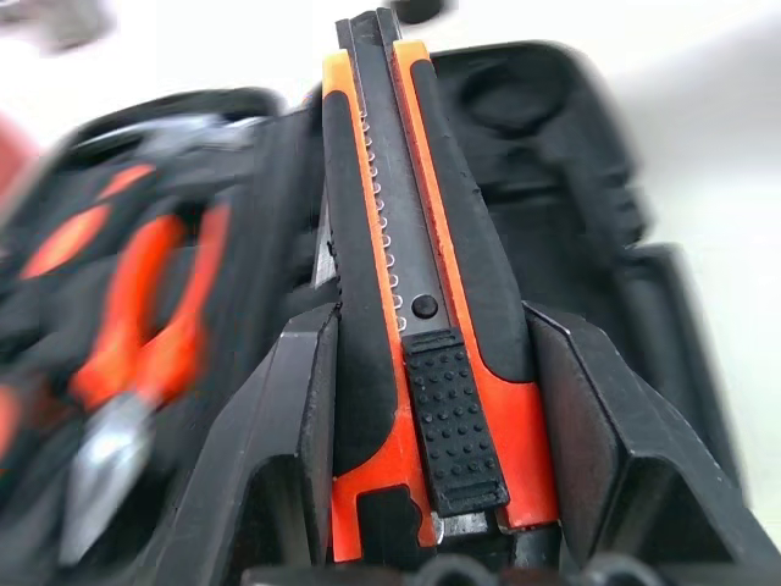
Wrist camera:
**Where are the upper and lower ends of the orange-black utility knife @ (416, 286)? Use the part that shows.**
(370, 10) and (461, 559)

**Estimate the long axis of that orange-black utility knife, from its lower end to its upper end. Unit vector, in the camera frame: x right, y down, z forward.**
(-0.11, -0.86, 0.50)

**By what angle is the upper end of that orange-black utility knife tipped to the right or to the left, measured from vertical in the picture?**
9° to the left

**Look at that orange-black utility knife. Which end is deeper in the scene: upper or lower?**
The upper end

